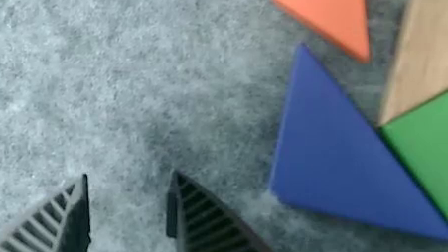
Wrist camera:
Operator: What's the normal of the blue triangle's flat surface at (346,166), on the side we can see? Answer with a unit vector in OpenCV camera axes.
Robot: [-0.16, -0.14, -0.98]
